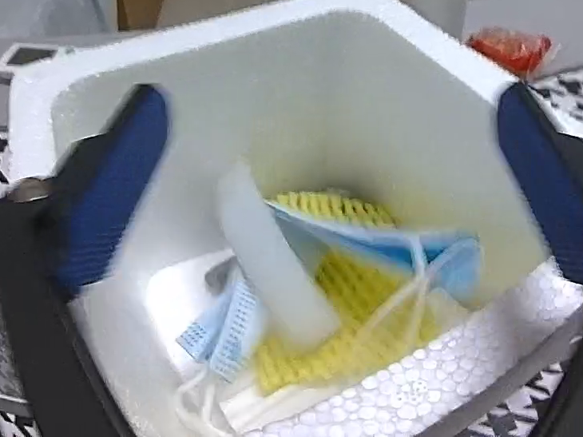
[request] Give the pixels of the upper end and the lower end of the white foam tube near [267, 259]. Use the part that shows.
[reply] [225, 168] and [314, 347]
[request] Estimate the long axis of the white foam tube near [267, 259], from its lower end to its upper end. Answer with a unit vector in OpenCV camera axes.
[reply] (-0.40, -0.81, 0.44)
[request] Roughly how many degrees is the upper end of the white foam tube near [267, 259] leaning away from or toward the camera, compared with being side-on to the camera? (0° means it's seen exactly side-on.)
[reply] Away by 24 deg.
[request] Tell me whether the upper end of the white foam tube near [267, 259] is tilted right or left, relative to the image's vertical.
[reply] Left.
